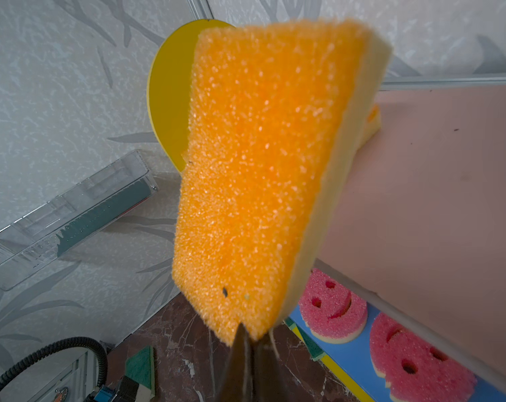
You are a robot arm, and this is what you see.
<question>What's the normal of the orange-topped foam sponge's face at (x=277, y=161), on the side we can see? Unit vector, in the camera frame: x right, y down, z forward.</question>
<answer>(-0.63, 0.13, -0.77)</answer>
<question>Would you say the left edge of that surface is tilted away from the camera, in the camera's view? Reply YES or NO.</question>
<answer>YES</answer>
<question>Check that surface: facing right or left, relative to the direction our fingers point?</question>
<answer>Left</answer>
